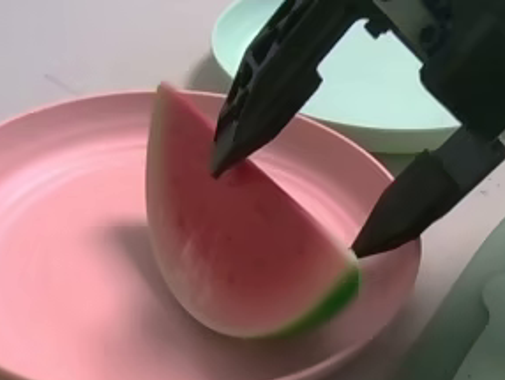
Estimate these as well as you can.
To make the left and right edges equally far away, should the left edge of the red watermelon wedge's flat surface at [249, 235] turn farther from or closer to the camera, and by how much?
Turn it closer to the camera by 36°.

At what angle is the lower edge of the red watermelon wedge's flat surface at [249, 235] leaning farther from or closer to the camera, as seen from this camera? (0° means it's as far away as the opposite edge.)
Closer by 6°.

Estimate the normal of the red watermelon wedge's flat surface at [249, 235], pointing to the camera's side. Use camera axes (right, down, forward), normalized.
[-0.58, -0.13, -0.80]

